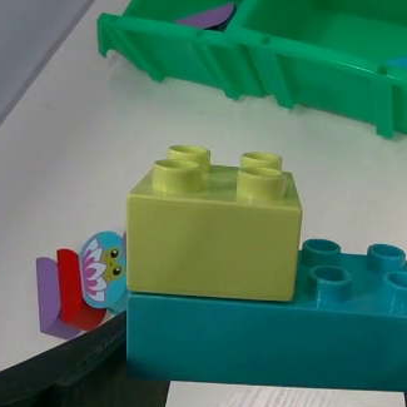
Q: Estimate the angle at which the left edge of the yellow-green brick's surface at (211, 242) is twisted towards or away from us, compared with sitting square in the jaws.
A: Towards us by 3 deg.
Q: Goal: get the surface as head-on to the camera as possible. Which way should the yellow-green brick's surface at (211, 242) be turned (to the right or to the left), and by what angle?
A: Turn it to the right by 8 deg.
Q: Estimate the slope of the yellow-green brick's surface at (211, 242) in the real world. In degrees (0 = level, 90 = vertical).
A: 51 deg.
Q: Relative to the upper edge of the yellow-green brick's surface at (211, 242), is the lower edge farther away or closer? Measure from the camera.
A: Farther away.
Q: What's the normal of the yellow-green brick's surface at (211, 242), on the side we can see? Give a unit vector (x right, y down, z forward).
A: x=-0.14, y=0.38, z=-0.92
